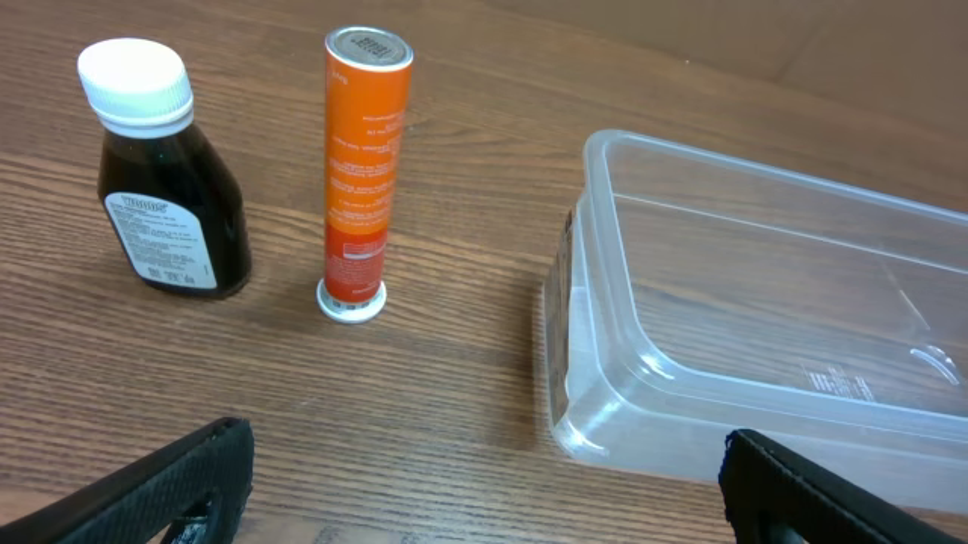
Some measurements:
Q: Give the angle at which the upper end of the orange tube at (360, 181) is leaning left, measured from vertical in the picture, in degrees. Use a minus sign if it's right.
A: -5
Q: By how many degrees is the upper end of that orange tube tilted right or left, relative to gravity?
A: right by 1 degree
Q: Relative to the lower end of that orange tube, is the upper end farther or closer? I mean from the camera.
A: closer
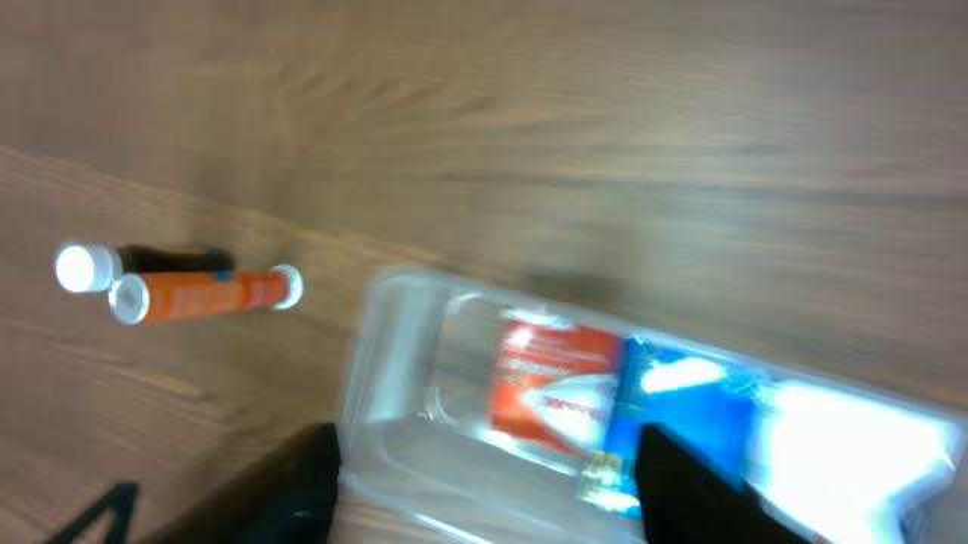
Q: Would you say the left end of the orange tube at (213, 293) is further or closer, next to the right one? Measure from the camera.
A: closer
